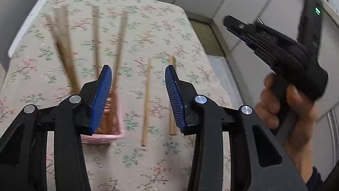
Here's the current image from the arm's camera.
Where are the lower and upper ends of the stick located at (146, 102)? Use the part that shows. (143, 145) and (149, 57)
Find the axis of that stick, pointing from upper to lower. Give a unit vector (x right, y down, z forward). (0.04, 0.89, -0.46)
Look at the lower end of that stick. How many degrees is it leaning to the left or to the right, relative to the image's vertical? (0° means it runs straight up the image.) left by 4 degrees
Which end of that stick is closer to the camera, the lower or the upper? lower
